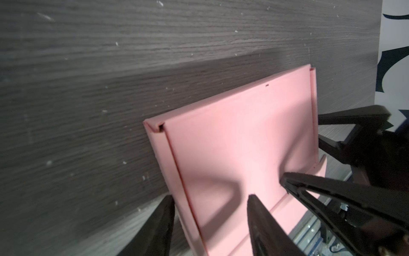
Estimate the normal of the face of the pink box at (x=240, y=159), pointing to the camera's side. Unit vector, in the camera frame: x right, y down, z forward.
x=0.49, y=0.12, z=-0.87
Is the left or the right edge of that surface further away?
right
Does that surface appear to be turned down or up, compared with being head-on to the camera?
down
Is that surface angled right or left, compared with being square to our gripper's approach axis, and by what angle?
32 deg right
